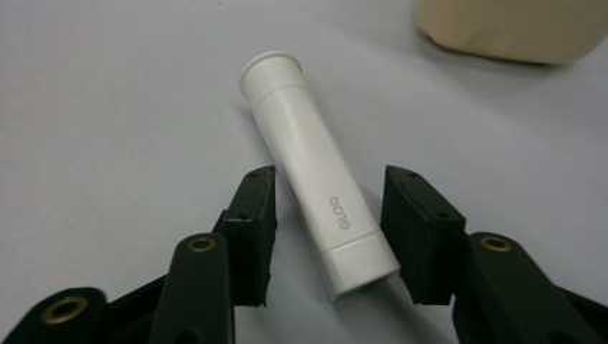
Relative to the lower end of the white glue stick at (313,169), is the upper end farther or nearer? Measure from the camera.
farther
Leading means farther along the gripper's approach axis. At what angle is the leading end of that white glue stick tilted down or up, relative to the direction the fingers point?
43° up
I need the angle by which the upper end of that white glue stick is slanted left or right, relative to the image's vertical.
26° left
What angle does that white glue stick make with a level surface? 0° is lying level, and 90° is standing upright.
2°
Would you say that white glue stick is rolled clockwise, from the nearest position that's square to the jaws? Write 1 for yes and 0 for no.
0
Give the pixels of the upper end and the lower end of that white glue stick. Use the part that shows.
(259,56) and (368,284)
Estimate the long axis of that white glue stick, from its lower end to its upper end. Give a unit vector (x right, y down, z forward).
[-0.37, -0.81, 0.45]
